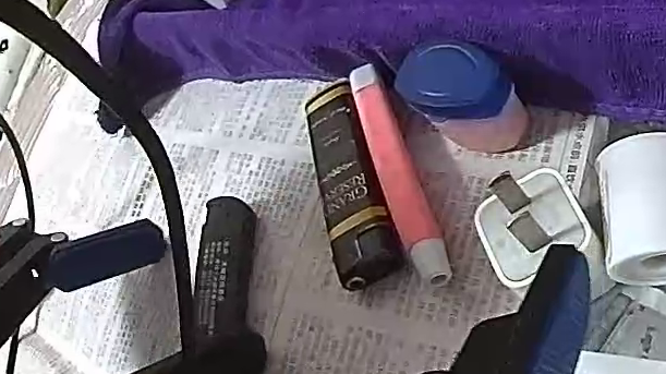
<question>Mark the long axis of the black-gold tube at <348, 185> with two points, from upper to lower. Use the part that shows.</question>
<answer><325, 85> and <376, 284></answer>
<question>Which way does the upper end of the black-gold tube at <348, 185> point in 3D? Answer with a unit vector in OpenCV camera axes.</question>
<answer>[-0.18, -0.76, 0.62]</answer>
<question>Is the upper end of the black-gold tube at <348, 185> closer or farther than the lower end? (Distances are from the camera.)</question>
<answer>Farther</answer>
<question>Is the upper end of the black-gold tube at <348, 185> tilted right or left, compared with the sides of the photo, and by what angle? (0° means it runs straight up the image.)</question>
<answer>Left by 14 degrees</answer>
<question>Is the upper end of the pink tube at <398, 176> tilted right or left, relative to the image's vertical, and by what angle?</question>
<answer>Left by 20 degrees</answer>
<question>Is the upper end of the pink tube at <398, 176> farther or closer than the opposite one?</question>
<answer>Farther</answer>
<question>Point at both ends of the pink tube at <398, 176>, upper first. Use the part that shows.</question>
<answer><360, 66> and <442, 285></answer>
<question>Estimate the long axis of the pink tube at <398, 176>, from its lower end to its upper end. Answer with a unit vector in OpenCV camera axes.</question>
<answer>[-0.23, -0.77, 0.60]</answer>
